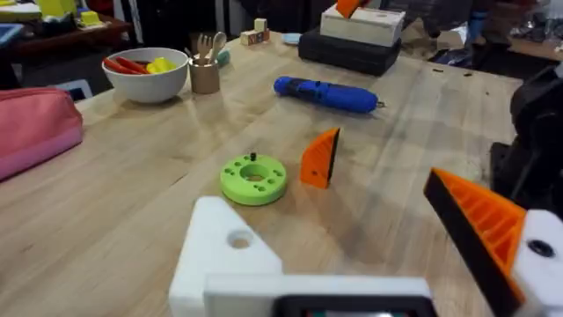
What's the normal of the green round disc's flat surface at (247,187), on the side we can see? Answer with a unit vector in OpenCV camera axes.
[0.05, -0.80, -0.60]

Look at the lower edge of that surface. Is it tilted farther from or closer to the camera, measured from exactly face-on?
closer

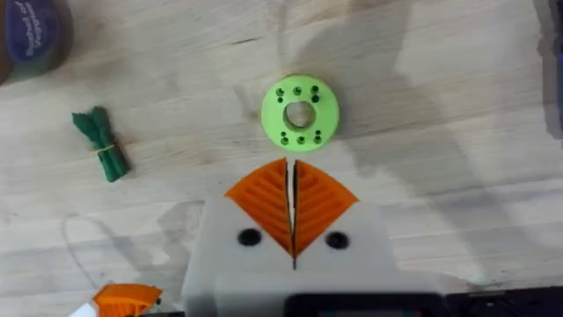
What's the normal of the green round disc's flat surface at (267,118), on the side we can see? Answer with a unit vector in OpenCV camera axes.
[-0.15, 0.36, -0.92]

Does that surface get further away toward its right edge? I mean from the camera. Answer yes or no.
no

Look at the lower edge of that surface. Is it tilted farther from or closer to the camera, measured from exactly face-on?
farther

